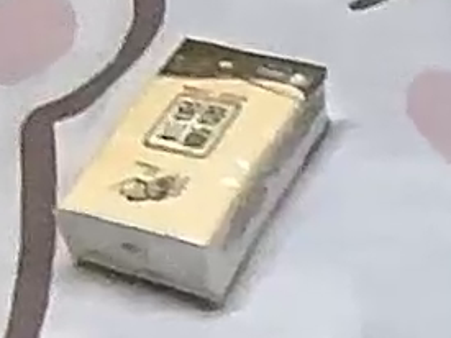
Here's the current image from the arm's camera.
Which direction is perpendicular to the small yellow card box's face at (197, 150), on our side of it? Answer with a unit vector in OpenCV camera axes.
x=-0.17, y=-0.59, z=-0.79
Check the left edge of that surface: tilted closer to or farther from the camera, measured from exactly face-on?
Farther.
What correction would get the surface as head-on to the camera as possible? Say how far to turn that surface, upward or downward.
Turn it down by 38°.
